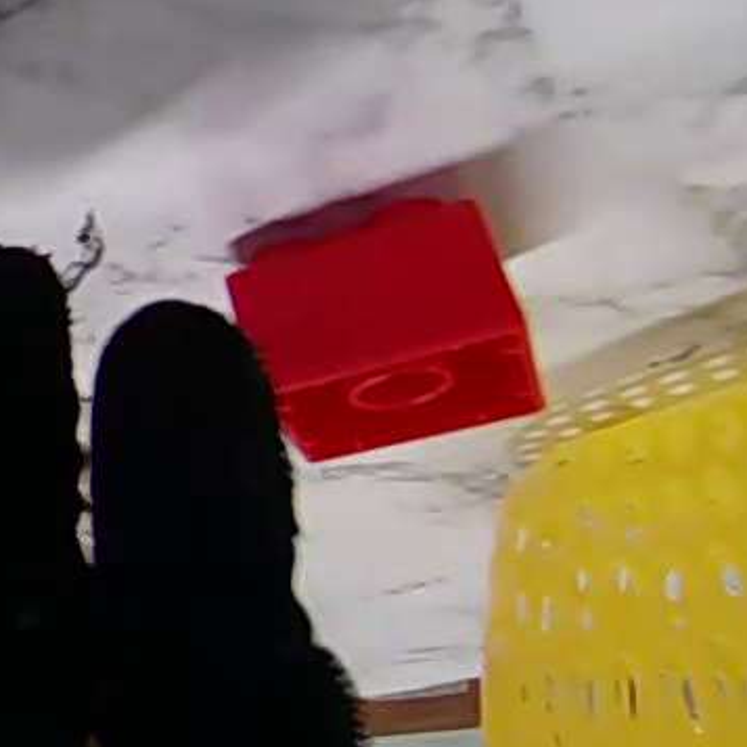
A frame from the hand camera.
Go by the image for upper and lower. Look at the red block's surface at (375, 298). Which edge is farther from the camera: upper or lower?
upper
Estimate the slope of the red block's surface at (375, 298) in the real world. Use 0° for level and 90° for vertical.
83°
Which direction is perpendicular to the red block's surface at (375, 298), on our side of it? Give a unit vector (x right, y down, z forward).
[-0.18, -0.46, -0.87]
